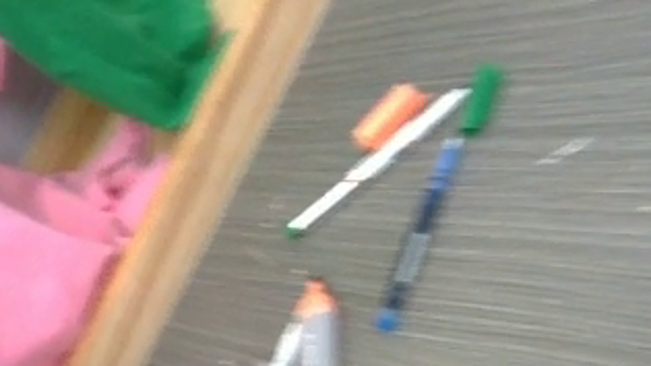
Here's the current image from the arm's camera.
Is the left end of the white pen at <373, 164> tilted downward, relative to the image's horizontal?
yes
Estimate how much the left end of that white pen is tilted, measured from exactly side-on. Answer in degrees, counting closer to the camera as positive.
-4
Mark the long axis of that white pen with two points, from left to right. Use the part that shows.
<289, 233> and <466, 87>
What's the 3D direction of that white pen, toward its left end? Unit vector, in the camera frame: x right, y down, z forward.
x=-0.77, y=0.62, z=0.13
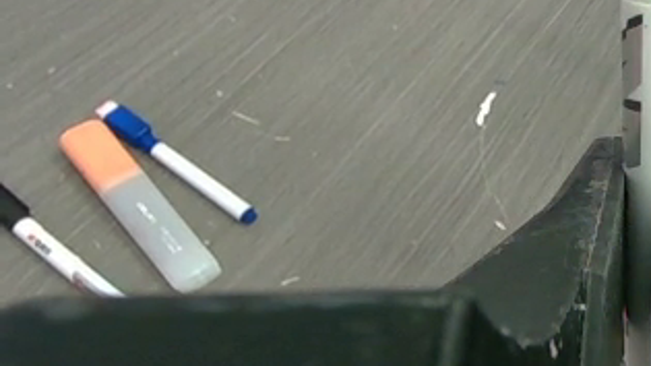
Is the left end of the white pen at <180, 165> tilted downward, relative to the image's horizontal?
no
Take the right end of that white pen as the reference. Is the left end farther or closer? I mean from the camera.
farther
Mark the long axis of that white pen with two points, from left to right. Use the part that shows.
<101, 105> and <253, 221>
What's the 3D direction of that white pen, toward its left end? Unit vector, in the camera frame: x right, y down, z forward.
x=-0.75, y=-0.60, z=0.29
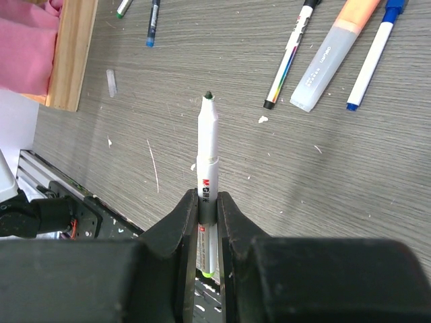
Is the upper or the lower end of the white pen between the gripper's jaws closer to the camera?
upper
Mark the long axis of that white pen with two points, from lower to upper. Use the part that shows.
<208, 277> and <208, 91>
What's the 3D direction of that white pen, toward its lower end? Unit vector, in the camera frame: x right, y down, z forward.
x=-0.02, y=0.81, z=0.59
